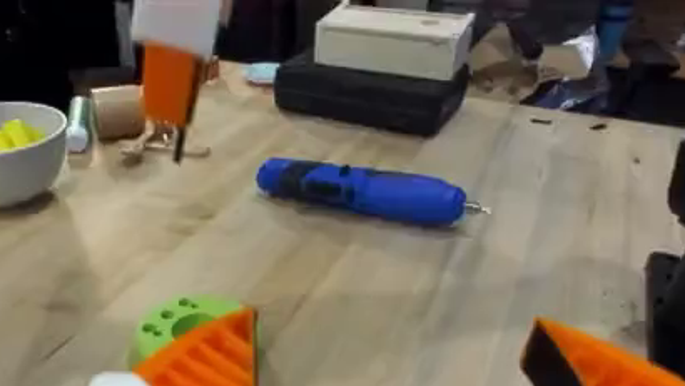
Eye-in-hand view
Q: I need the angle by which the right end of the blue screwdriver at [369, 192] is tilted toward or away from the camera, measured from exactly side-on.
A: 12 deg toward the camera
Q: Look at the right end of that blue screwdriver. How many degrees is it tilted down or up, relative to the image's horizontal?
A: 10 deg down
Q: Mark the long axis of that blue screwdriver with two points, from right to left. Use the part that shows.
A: [488, 213] and [257, 172]
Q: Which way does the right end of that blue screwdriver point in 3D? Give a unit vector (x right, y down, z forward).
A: x=0.95, y=0.18, z=-0.25
